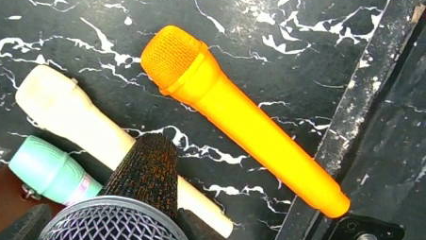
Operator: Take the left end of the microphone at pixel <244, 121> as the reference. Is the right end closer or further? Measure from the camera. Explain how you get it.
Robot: Ends: right <345, 212>; left <152, 39>
Axis, left to right (right, down, forward): x=0.68, y=0.60, z=0.42
Result: Further
